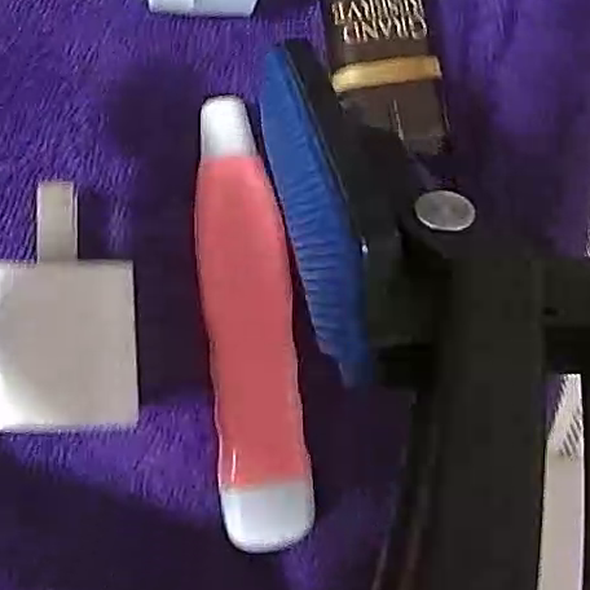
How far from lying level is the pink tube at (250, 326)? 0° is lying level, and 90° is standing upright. 0 deg
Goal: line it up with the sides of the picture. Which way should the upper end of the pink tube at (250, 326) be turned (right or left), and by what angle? turn it 6 deg right
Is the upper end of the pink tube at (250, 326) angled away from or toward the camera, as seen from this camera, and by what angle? 2 deg toward
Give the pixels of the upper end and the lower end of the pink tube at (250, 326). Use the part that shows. (221, 96) and (272, 551)
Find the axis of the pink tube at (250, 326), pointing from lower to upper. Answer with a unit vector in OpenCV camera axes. (-0.14, -0.99, 0.00)
